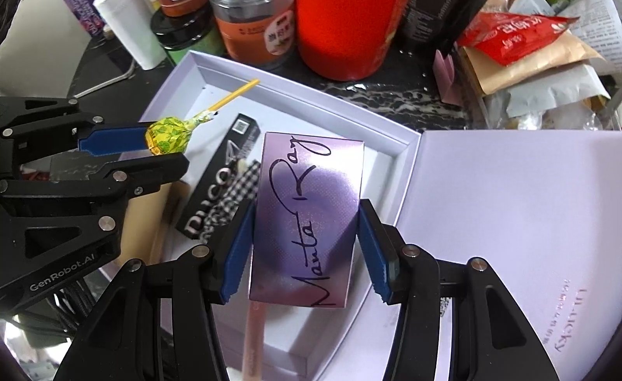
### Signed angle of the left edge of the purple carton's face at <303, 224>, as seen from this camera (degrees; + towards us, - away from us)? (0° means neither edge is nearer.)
-2

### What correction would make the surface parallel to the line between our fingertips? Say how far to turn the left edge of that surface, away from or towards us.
Turn it towards us by 1°

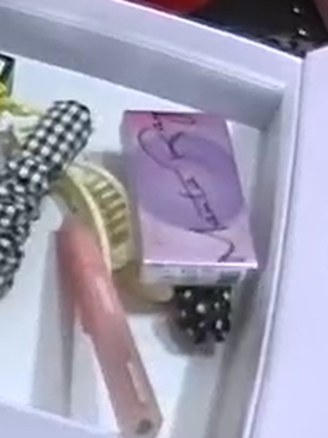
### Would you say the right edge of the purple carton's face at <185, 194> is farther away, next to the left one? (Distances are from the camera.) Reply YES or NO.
YES

